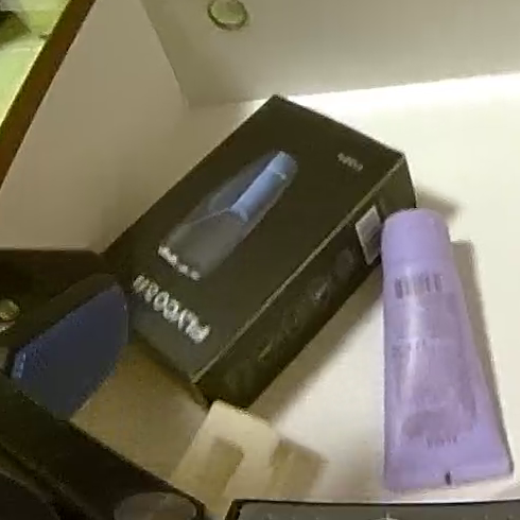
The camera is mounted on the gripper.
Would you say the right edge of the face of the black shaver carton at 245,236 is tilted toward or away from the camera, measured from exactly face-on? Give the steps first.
Normal (right, down, forward): (-0.29, -0.55, -0.78)
Result: Toward the camera.
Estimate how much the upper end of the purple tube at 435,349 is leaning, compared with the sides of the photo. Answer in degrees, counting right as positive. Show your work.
Ends: upper 424,206; lower 445,491
Result: -4
